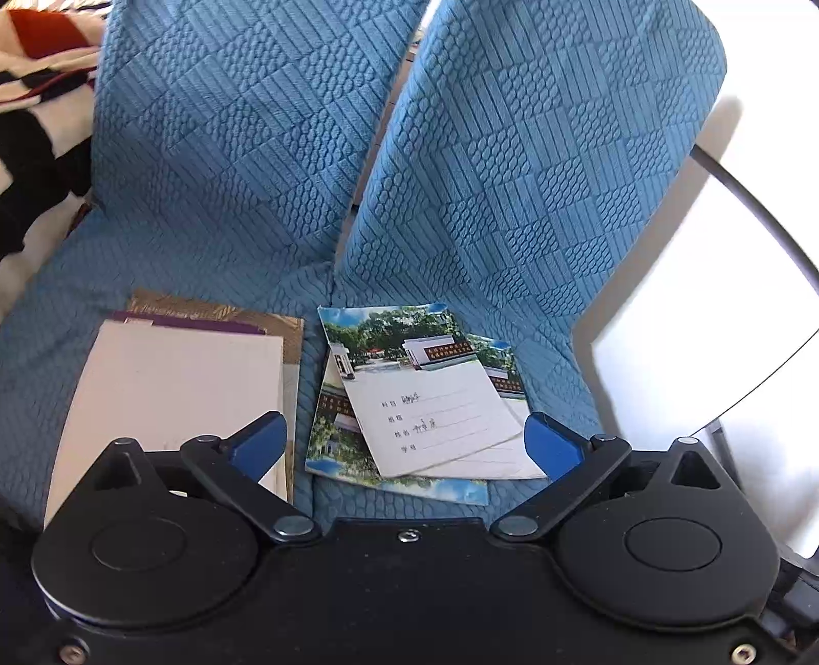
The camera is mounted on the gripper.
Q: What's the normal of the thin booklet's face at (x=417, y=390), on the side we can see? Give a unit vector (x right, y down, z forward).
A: (0.35, -0.64, -0.69)
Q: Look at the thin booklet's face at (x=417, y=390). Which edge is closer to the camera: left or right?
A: left
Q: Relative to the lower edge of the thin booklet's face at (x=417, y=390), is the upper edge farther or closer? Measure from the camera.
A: farther
